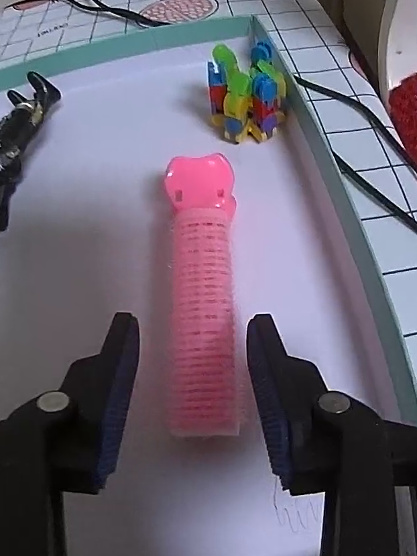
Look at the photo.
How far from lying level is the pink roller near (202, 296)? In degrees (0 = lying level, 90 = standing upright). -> 3°
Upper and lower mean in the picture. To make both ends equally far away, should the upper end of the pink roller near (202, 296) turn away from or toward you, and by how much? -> Turn it 24° toward me
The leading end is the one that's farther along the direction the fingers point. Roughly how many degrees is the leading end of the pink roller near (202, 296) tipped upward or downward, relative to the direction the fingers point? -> 43° upward
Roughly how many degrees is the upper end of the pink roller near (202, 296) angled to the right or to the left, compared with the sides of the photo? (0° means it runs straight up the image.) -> 1° to the left
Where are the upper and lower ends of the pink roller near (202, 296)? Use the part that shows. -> (199, 153) and (204, 437)
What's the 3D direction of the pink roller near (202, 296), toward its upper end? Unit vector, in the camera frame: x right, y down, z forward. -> (-0.02, -0.91, 0.41)
